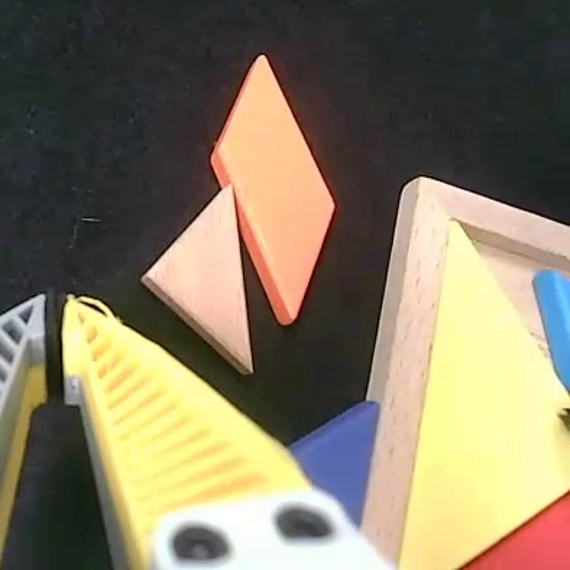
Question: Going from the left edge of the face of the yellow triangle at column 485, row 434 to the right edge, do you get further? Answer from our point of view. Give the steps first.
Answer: Normal (right, down, forward): (0.40, -0.23, -0.89)
Result: yes

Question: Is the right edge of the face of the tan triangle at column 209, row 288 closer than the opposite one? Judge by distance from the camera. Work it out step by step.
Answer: Normal (right, down, forward): (0.46, -0.15, -0.88)
Result: no

